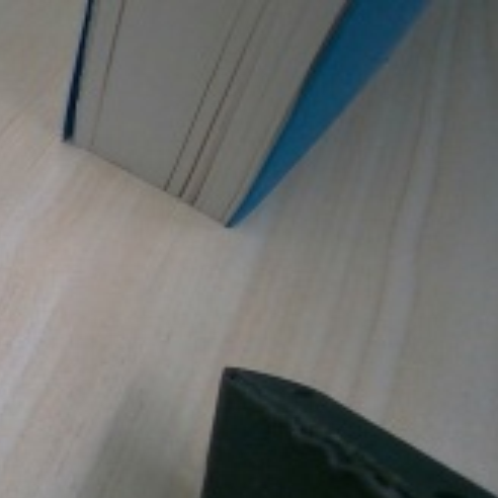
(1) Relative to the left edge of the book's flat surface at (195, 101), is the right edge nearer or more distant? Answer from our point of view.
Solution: nearer
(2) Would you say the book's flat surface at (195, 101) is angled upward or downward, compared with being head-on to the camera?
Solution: down
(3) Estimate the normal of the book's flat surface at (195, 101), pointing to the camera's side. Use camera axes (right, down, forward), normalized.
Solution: [-0.33, 0.55, -0.76]
